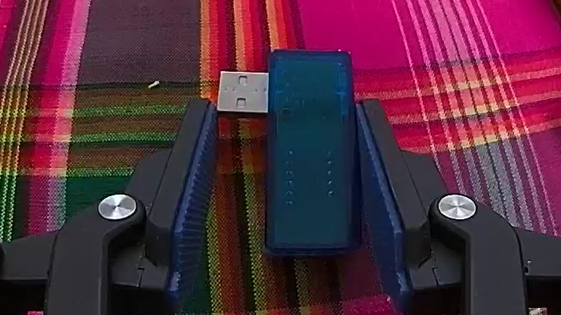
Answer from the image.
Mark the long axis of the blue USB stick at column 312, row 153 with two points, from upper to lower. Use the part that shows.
column 315, row 50 and column 307, row 255
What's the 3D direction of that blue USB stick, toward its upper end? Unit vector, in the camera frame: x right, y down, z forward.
(0.06, -0.97, 0.22)
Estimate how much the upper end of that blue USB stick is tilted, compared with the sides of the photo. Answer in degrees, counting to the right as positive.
2
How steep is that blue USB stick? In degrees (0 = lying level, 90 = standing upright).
7 degrees
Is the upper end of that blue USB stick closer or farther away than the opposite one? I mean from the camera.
farther away
